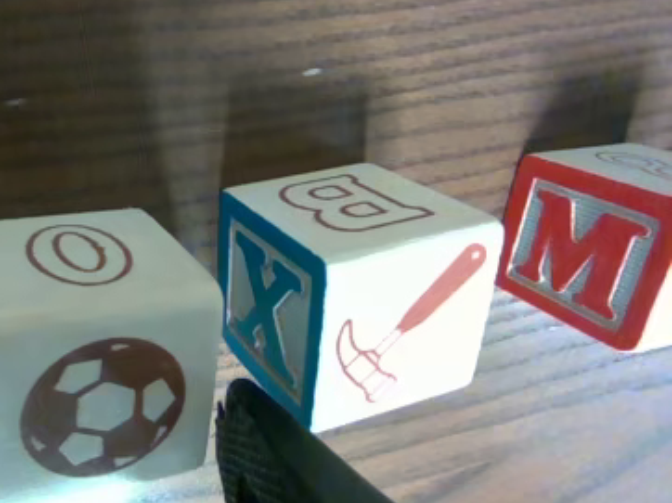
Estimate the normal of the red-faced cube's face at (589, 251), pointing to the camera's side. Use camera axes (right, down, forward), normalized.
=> [-0.78, 0.13, -0.62]
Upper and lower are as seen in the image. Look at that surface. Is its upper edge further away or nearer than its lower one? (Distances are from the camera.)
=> Nearer
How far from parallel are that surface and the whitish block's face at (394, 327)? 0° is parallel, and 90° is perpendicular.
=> 89°
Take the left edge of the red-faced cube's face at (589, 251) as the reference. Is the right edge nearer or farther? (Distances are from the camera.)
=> Nearer
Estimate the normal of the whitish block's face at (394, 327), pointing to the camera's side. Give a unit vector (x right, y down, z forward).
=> [0.60, 0.40, -0.69]
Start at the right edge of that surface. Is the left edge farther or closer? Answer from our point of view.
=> Closer
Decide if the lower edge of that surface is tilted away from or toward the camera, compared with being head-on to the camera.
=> Away
